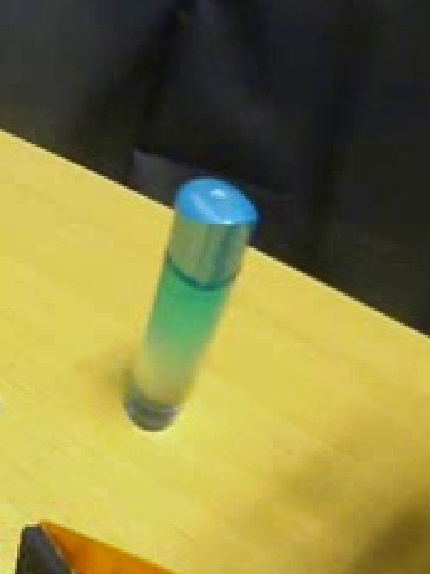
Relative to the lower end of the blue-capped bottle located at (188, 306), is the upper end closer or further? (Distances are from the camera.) closer
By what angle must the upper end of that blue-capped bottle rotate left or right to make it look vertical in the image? turn it left by 18 deg
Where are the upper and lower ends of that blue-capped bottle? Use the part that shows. (224, 181) and (144, 429)
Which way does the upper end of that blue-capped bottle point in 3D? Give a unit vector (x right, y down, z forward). x=0.23, y=-0.80, z=-0.55
